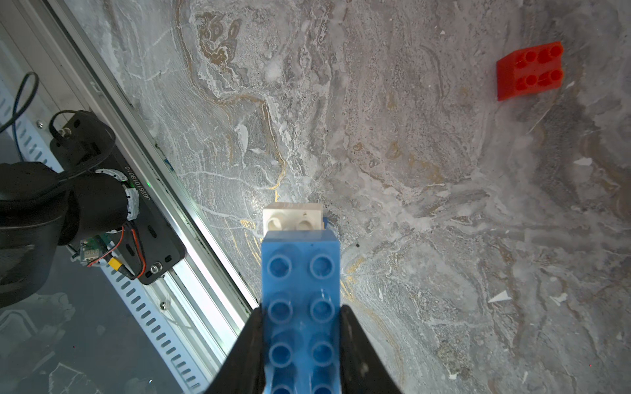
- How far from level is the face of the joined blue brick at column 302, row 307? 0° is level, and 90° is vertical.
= 14°.
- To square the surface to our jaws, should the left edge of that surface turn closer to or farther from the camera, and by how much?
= Turn it 1° closer to the camera.
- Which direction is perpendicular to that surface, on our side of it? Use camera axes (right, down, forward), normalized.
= (0.04, -0.05, -1.00)
